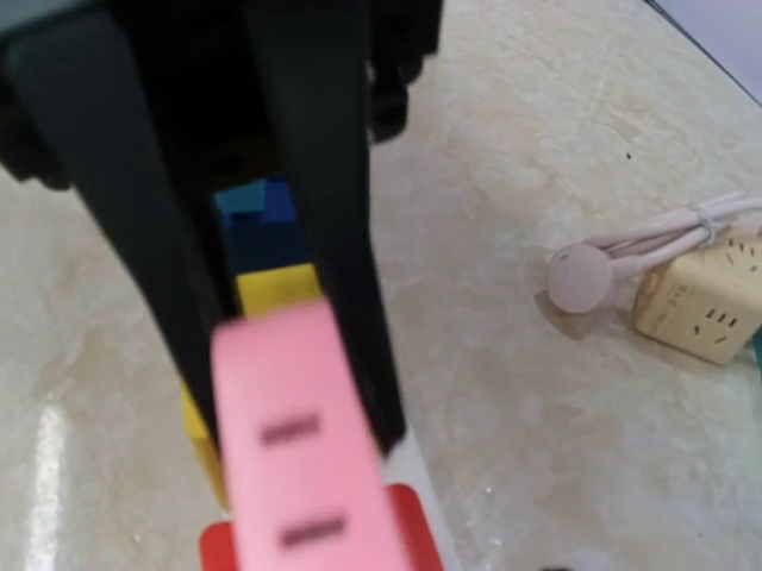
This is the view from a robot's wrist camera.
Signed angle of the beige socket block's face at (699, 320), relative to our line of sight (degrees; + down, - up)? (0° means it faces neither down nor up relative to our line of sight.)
43
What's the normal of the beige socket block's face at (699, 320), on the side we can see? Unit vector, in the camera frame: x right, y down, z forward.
[-0.42, 0.64, -0.64]
